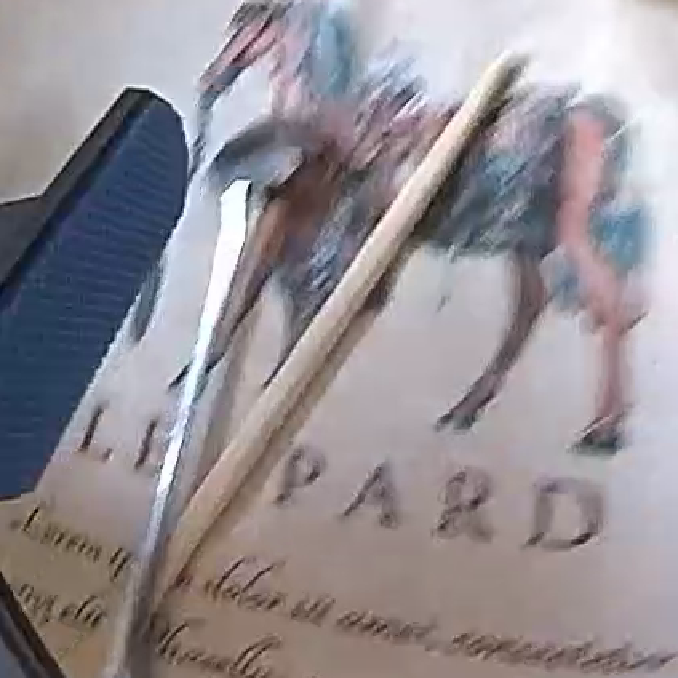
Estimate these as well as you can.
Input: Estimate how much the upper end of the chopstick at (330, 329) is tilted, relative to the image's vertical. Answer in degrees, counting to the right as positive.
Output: 34
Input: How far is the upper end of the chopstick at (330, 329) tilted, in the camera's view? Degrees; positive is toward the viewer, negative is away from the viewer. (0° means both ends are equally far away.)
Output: -5
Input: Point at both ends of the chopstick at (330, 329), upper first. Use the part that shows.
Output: (509, 53) and (150, 595)
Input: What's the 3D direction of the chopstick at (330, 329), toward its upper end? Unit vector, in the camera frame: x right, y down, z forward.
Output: [0.54, -0.84, 0.07]
